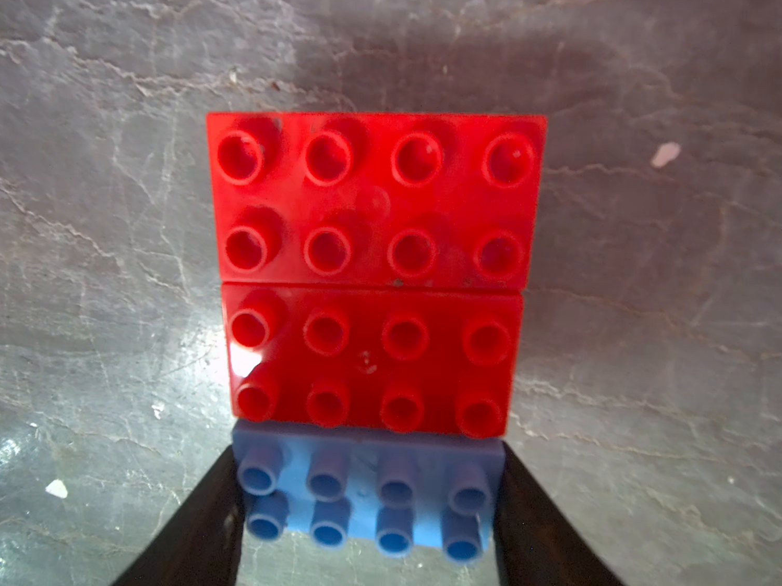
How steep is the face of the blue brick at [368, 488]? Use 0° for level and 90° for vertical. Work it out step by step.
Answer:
Normal (right, down, forward): (0.00, 0.32, -0.95)
Up: (0.01, 0.32, -0.95)
Result: 1 degree
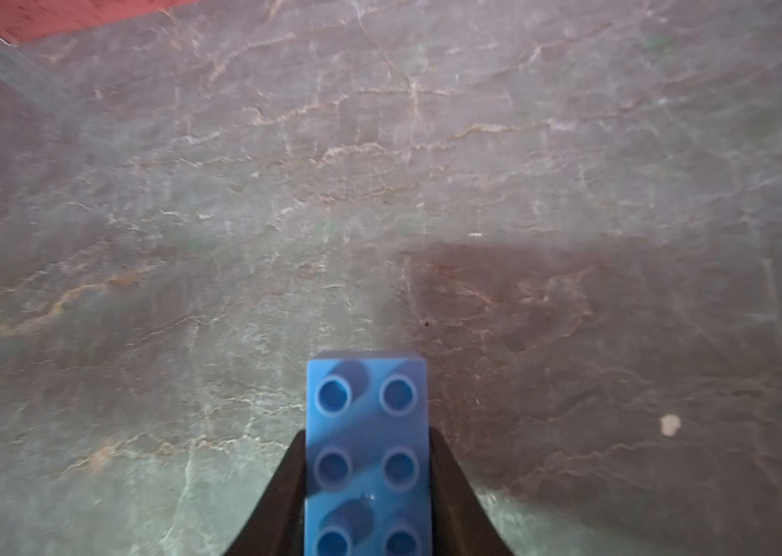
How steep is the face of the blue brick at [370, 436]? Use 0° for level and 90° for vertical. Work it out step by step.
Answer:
Normal (right, down, forward): (0.05, -0.14, -0.99)
Up: (-0.21, -0.29, -0.93)
Result: 17 degrees
